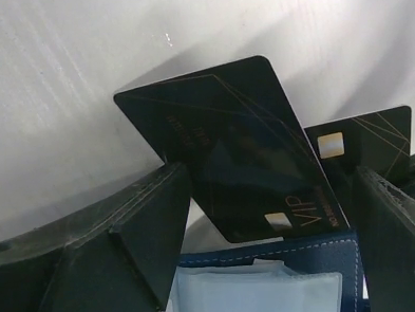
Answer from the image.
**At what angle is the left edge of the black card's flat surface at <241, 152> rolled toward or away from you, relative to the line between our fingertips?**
away by 4°

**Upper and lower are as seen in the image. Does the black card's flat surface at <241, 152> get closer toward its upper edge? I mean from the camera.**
yes

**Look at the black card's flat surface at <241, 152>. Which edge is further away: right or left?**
left

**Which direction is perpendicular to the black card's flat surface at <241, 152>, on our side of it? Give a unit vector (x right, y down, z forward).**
x=-0.20, y=0.71, z=-0.68

